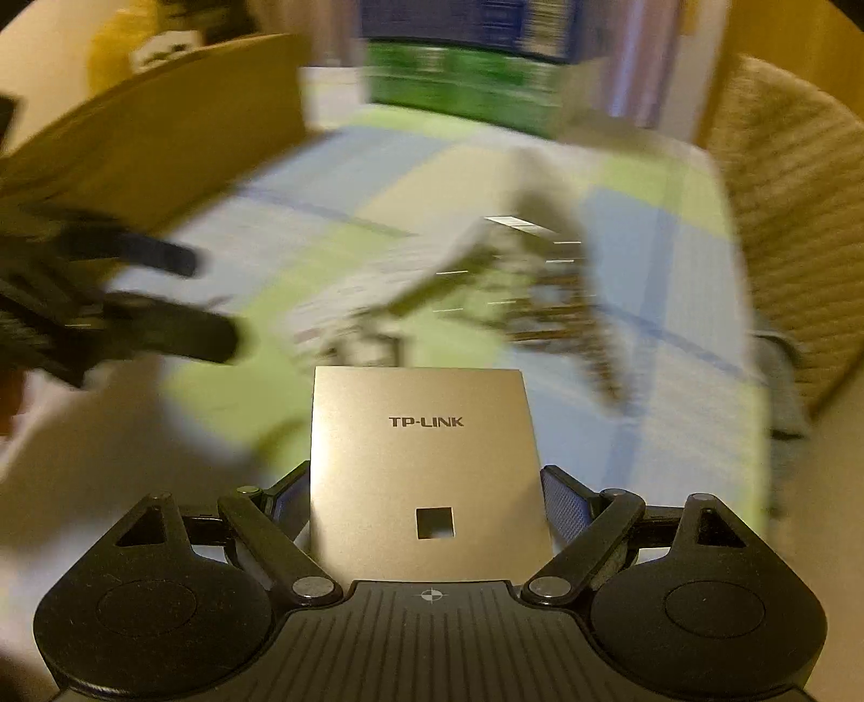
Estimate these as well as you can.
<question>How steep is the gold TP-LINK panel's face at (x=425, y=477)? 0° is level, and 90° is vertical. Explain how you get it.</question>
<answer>Normal (right, down, forward): (0.19, -0.57, -0.80)
Up: (0.02, -0.62, -0.78)
Result: 10 degrees</answer>
